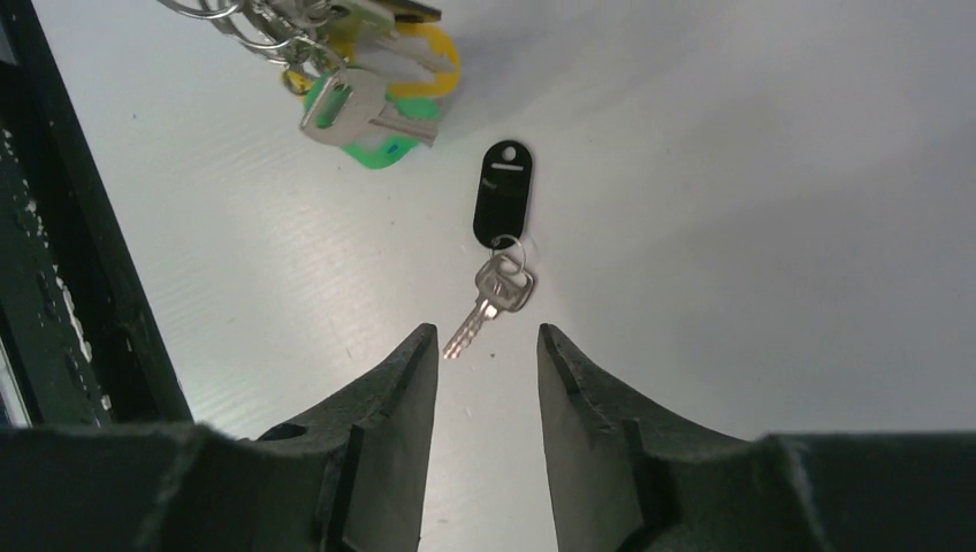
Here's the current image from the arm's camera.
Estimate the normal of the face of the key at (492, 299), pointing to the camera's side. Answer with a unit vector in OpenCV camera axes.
x=-0.19, y=-0.02, z=-0.98
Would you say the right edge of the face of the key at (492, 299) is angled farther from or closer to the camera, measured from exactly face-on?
Closer.
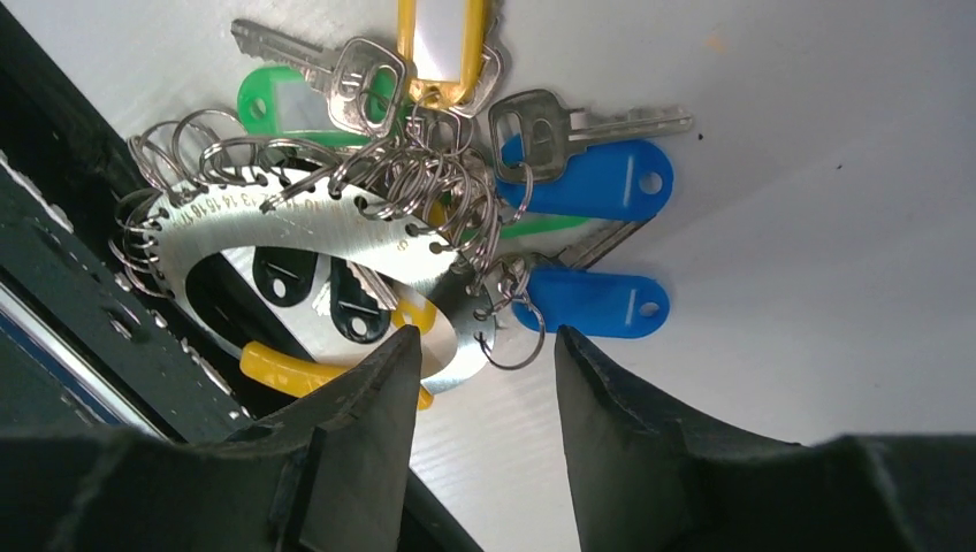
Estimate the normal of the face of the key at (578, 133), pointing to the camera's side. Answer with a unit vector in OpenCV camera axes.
x=-0.10, y=0.14, z=-0.99
